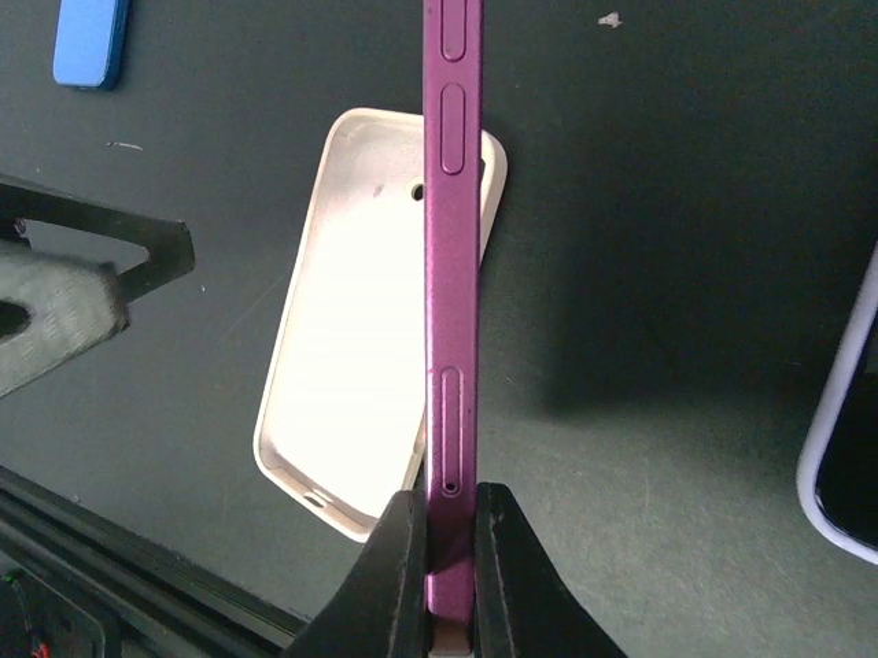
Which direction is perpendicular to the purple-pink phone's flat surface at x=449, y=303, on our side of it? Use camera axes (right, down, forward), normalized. x=-0.02, y=0.13, z=-0.99
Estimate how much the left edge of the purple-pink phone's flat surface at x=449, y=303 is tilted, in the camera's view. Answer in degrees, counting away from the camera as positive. 0
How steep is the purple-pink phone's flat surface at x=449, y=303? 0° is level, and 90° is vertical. 32 deg
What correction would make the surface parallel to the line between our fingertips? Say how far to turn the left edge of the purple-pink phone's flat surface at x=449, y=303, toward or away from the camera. 0 deg
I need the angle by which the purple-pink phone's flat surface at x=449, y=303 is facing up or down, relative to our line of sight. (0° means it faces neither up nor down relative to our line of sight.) down by 5 deg
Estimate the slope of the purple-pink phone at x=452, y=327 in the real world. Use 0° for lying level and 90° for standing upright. 6 deg
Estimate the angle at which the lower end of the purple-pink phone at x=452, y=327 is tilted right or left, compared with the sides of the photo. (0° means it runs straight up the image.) left by 1 deg
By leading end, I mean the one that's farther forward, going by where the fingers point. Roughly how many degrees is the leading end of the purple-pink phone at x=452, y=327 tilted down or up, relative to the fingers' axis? up by 71 deg
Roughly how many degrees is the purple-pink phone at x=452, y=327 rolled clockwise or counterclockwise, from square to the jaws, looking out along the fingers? clockwise by 1 deg
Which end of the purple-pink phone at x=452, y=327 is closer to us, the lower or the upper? upper
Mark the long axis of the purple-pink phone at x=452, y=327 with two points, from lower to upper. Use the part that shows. x=449, y=651 and x=455, y=0
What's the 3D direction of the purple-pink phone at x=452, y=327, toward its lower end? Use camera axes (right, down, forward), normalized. x=-0.01, y=0.99, z=0.12
